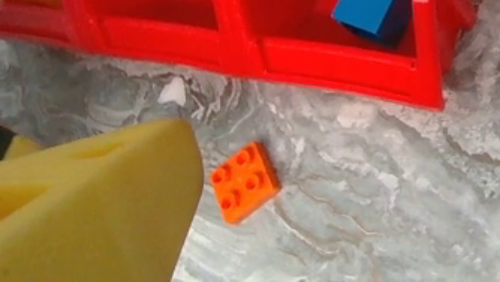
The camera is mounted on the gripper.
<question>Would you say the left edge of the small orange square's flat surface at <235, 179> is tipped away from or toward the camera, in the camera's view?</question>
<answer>away</answer>
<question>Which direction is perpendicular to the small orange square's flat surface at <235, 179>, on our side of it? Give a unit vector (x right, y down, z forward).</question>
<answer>[-0.55, -0.15, -0.82]</answer>
